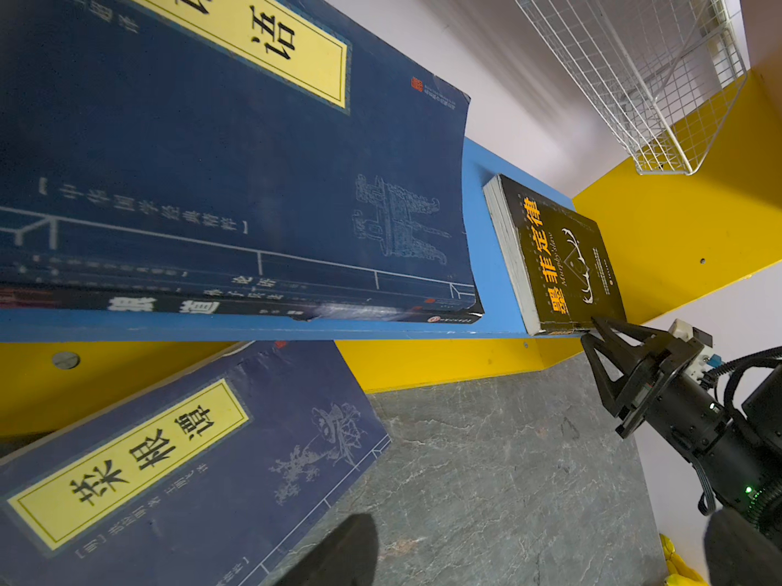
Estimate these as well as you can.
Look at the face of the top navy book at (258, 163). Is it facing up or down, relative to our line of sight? up
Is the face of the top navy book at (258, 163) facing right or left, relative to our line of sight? right
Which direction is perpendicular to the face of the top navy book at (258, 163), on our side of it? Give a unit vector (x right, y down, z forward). [0.56, -0.23, -0.80]
